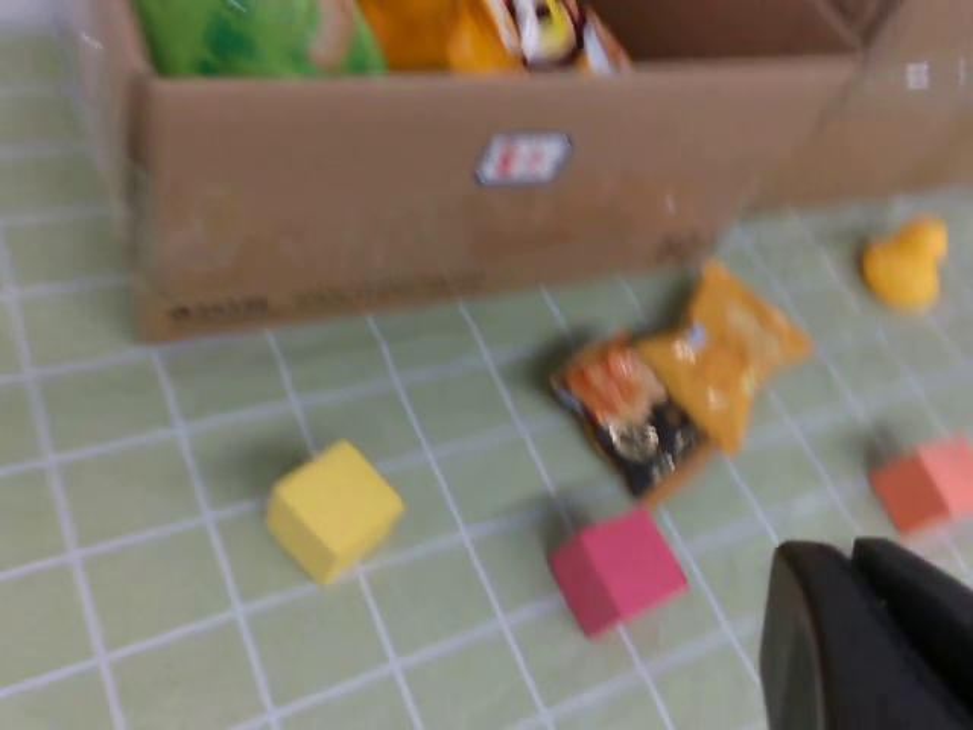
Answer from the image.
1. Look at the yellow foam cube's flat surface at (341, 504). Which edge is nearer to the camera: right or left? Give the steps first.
Normal (right, down, forward): (0.27, -0.54, -0.80)
Result: left
